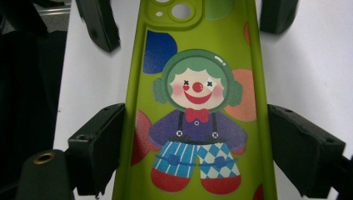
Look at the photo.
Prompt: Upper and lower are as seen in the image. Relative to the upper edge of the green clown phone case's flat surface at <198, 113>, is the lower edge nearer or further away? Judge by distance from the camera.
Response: nearer

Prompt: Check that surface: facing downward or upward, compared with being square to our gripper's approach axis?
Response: upward

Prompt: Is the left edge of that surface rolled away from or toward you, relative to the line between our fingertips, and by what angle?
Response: away from me by 2°

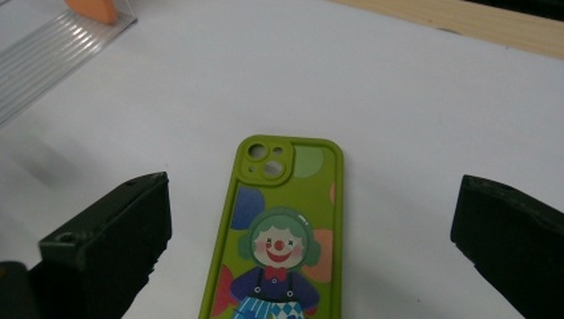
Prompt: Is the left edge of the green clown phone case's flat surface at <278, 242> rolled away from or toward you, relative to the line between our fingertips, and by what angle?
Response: away from me by 3°

